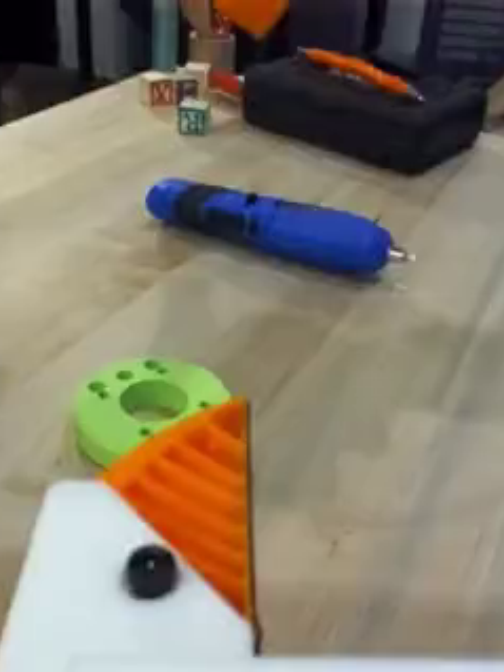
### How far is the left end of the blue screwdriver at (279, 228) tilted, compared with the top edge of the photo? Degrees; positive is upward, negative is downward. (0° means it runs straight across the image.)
14

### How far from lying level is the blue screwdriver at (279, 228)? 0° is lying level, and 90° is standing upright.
2°

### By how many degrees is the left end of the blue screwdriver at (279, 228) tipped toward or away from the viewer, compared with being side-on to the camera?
away by 22°

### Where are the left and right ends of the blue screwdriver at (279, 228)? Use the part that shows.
(147, 194) and (411, 261)

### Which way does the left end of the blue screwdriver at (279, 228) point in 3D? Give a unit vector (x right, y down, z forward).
(-0.89, -0.28, 0.36)

